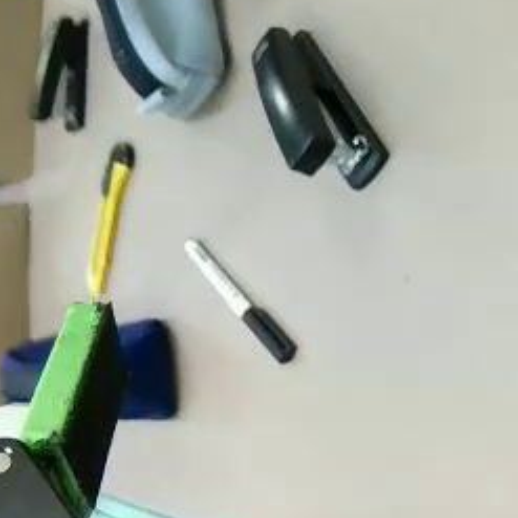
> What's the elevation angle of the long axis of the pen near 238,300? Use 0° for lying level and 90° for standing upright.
1 deg.
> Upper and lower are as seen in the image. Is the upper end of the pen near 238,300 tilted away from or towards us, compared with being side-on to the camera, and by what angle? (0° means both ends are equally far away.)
Away from us by 42 deg.
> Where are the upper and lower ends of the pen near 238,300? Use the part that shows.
186,241 and 291,358
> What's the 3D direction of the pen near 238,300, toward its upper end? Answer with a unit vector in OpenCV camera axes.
[-0.52, -0.52, 0.68]
